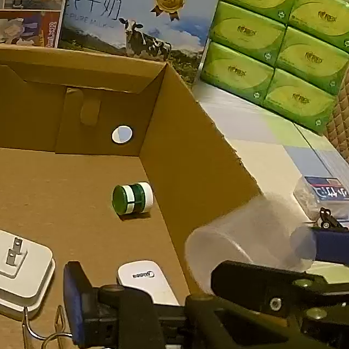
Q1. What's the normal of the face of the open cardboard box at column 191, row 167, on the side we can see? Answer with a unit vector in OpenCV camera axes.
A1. x=-0.89, y=-0.05, z=-0.45

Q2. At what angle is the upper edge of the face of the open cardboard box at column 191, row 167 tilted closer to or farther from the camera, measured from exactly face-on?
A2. 7° farther from the camera.

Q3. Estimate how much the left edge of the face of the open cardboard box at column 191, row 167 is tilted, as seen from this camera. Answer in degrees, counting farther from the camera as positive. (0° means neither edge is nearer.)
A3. 61

